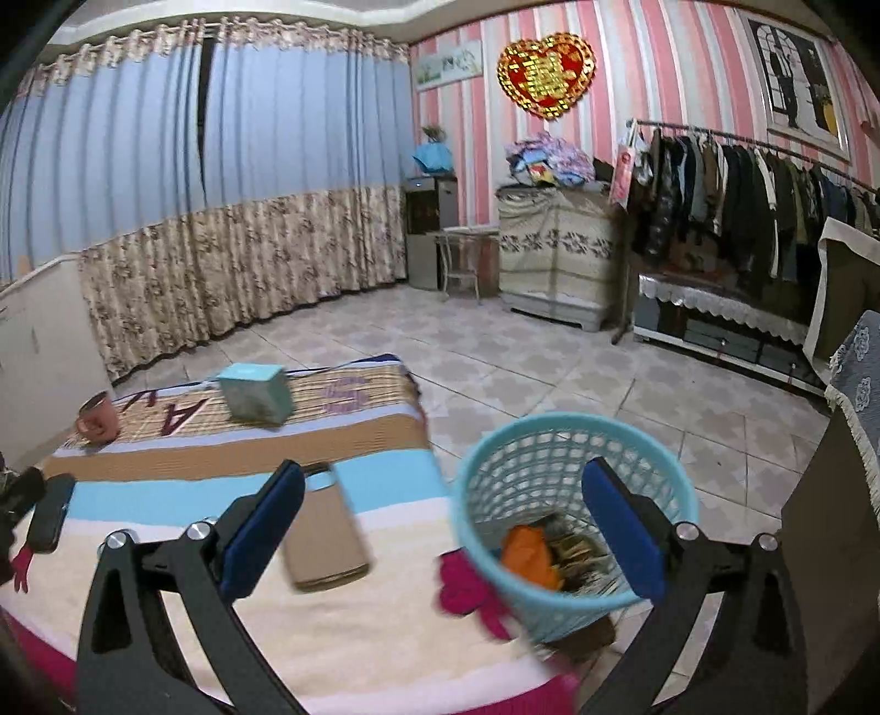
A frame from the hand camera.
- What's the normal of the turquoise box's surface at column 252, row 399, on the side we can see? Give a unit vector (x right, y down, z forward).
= x=-0.16, y=0.39, z=-0.90
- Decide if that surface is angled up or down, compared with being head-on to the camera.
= Down.
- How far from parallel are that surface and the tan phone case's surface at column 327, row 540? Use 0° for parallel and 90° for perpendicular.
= 90 degrees.
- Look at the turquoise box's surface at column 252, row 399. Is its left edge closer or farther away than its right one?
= Farther away.
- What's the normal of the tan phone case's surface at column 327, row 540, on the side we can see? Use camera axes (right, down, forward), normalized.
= x=-0.04, y=-0.92, z=-0.40
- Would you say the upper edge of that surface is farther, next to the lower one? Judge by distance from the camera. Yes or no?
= Yes.
